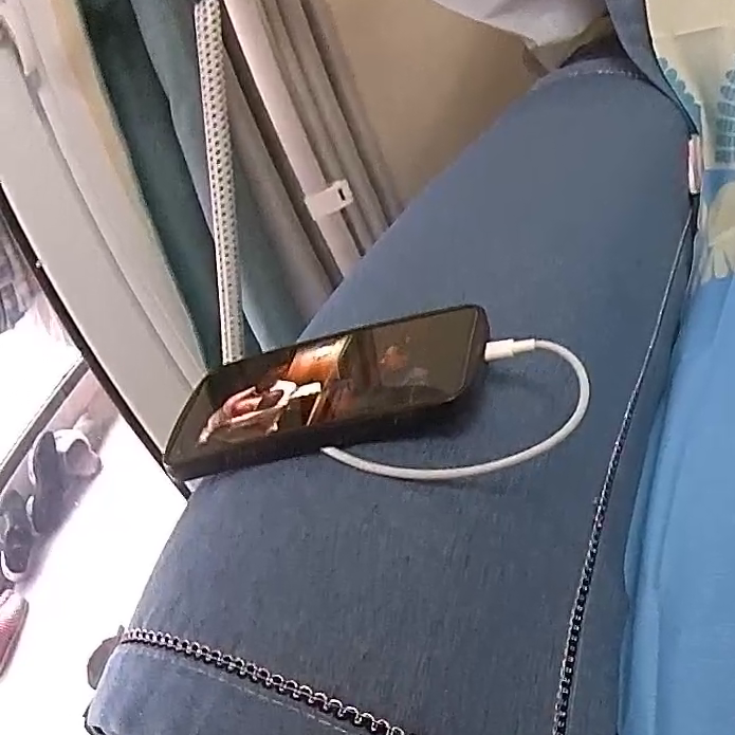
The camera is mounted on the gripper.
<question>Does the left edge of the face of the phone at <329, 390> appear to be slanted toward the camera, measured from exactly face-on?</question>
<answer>No.</answer>
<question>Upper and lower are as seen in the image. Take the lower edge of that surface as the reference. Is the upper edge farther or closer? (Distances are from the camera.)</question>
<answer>Farther.</answer>
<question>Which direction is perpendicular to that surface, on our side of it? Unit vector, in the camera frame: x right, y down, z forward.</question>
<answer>x=-0.35, y=-0.78, z=-0.52</answer>
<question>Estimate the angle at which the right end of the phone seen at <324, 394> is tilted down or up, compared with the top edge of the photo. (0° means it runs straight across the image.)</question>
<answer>Up by 15°.</answer>
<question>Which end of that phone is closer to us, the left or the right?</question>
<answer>Right.</answer>
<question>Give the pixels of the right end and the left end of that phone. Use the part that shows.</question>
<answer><493, 354> and <160, 444></answer>
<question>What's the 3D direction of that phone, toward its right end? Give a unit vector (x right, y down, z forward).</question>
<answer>x=0.92, y=-0.19, z=-0.33</answer>
